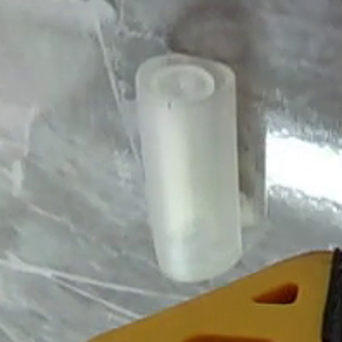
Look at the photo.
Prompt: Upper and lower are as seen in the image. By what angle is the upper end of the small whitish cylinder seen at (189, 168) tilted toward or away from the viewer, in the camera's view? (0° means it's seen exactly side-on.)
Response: 37° toward the viewer.

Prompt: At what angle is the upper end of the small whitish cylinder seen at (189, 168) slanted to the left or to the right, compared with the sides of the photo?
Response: 3° to the left.

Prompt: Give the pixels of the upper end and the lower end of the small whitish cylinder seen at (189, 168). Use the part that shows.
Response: (185, 54) and (197, 280)

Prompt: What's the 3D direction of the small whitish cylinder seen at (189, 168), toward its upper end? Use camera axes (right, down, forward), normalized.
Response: x=-0.03, y=-0.81, z=-0.59

